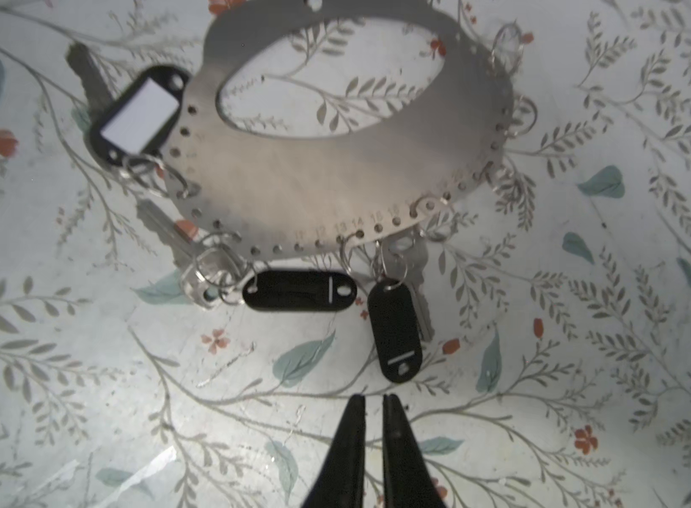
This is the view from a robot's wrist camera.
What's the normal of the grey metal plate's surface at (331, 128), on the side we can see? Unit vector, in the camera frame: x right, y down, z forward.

x=0.05, y=-0.02, z=-1.00

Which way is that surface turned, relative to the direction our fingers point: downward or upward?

up

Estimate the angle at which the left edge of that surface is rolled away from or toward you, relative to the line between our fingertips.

toward by 8 degrees

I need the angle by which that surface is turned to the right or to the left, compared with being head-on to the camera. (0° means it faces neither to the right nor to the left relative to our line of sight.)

right by 1 degree

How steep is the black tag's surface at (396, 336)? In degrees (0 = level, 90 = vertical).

6 degrees

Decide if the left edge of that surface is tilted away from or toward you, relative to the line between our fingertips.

toward

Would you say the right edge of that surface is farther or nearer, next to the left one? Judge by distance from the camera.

farther

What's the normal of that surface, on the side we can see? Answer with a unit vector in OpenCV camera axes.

x=0.13, y=0.04, z=-0.99

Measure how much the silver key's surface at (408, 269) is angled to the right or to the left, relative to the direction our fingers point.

right by 10 degrees

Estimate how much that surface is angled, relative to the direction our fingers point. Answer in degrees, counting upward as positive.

29

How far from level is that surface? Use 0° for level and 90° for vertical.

0 degrees

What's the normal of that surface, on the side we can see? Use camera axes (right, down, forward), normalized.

x=0.05, y=-0.02, z=-1.00

